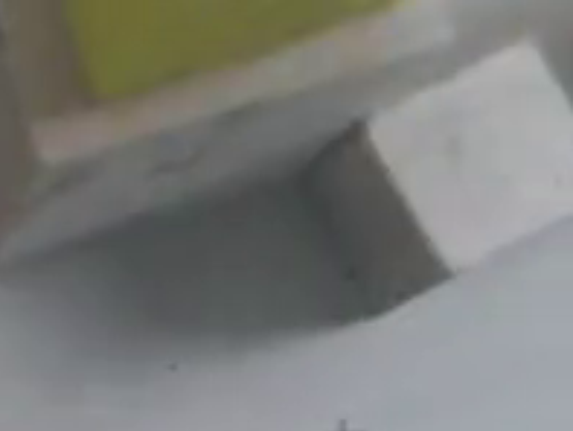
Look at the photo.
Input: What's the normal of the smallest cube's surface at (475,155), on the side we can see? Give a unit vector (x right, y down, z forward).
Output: [0.30, -0.28, -0.91]
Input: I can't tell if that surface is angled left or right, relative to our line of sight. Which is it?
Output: Right
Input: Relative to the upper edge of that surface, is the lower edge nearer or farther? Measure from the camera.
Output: Nearer
